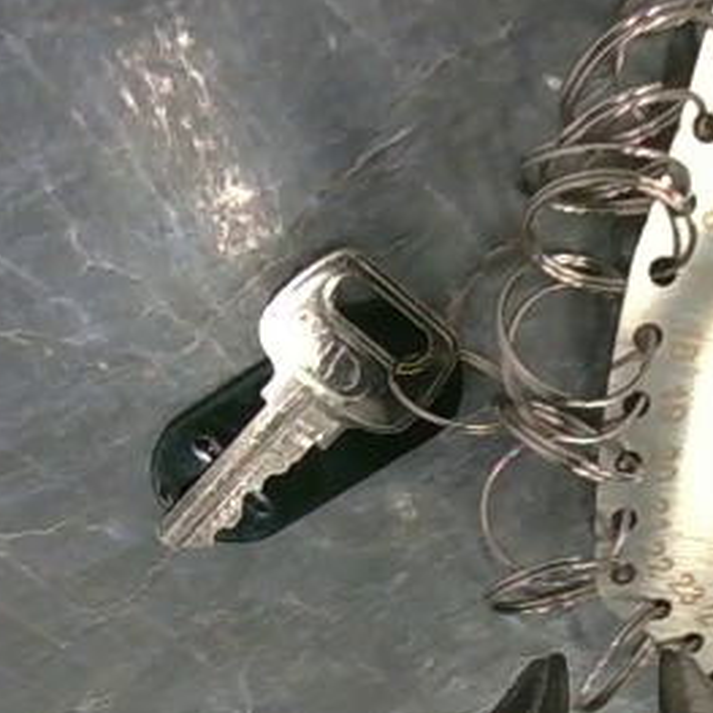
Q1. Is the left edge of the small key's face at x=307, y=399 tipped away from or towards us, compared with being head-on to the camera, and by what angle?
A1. Away from us by 11 degrees.

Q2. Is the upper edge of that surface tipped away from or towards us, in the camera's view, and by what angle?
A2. Towards us by 24 degrees.

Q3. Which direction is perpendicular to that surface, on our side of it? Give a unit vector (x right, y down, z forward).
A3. (-0.14, 0.36, -0.92)

